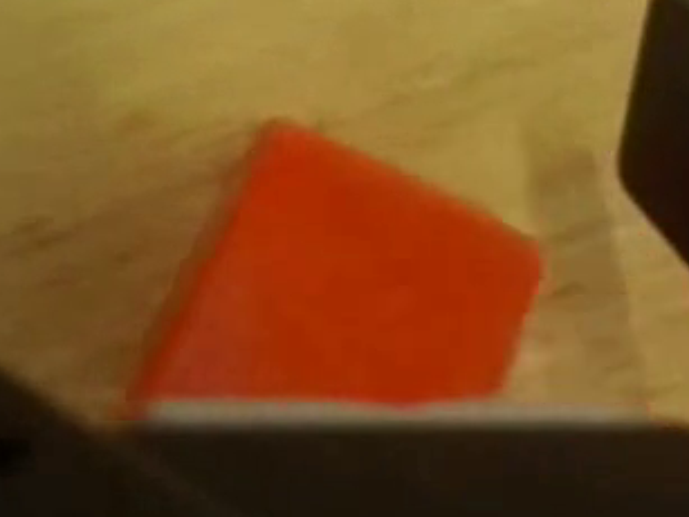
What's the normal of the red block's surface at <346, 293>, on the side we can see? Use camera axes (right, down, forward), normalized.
[0.26, -0.13, -0.96]
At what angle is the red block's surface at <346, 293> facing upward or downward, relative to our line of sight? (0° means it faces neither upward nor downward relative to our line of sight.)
7 degrees up.
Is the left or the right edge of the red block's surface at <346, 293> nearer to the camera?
Left.
